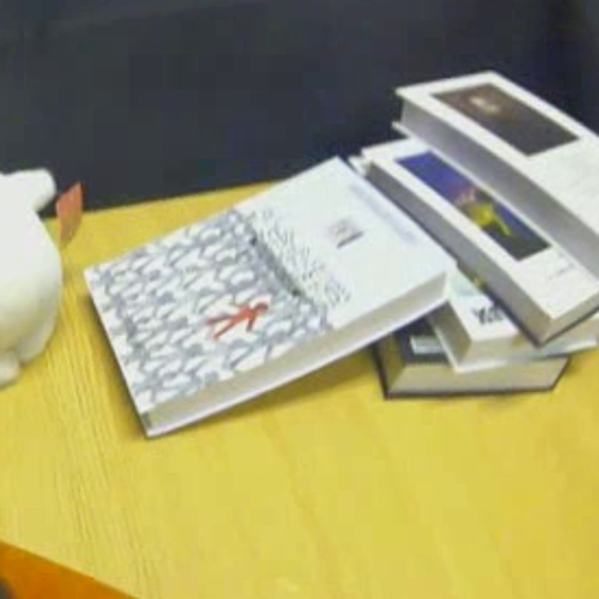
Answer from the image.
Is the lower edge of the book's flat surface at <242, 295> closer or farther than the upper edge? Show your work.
Normal (right, down, forward): x=-0.10, y=-0.69, z=-0.71
Result: closer
